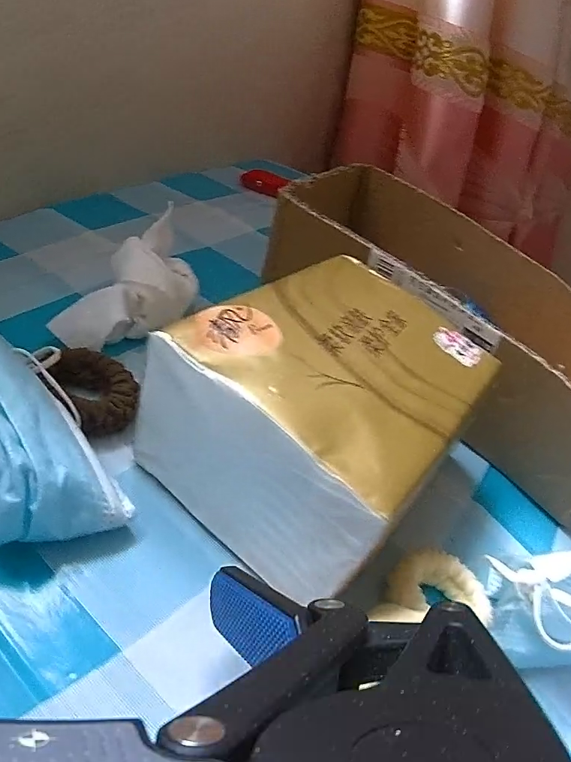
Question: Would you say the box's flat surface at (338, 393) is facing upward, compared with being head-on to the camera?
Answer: yes

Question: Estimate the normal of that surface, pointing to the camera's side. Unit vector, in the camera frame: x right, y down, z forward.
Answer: x=0.30, y=-0.74, z=-0.60

